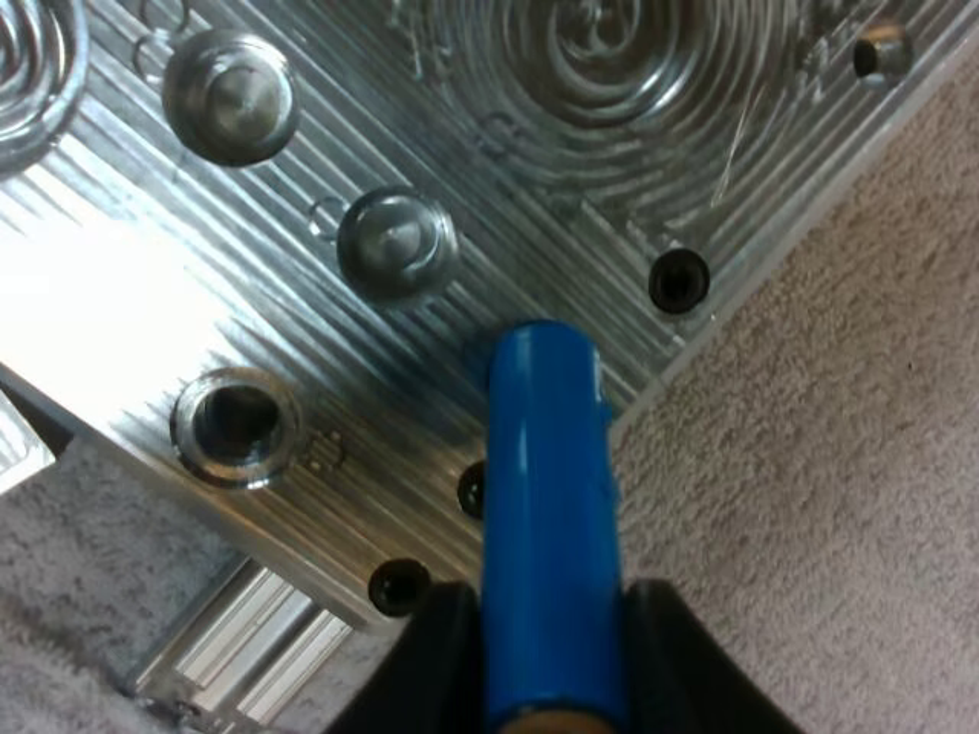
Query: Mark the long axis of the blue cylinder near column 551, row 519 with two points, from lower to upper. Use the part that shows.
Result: column 554, row 730 and column 548, row 323
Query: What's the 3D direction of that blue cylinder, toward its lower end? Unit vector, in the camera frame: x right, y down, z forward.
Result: (-0.04, 0.58, -0.81)
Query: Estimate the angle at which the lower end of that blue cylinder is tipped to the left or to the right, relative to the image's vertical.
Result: to the right by 1 degree
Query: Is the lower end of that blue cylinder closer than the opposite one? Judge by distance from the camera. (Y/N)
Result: Y
